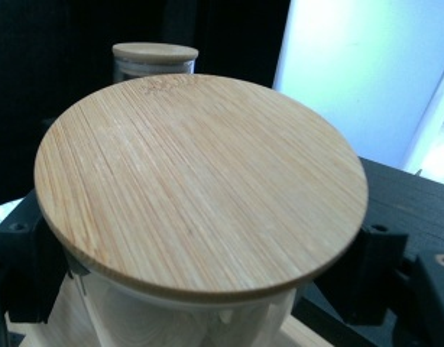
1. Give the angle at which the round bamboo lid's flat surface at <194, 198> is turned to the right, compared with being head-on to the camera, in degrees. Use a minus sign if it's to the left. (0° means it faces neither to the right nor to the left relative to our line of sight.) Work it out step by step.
Normal (right, down, forward): [0.15, -0.73, -0.67]
Result: 7
